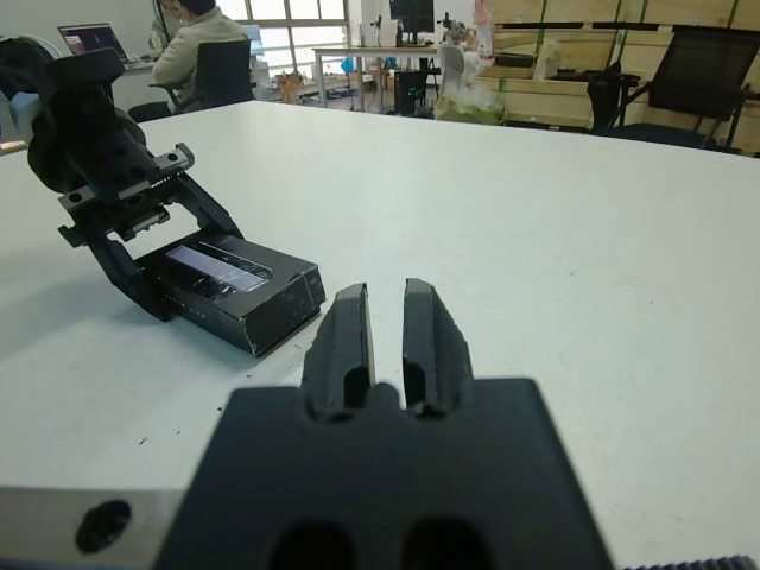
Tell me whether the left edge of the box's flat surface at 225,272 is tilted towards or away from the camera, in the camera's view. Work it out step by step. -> Normal (right, down, forward): x=-0.10, y=-0.80, z=-0.60
Result: Away from the camera
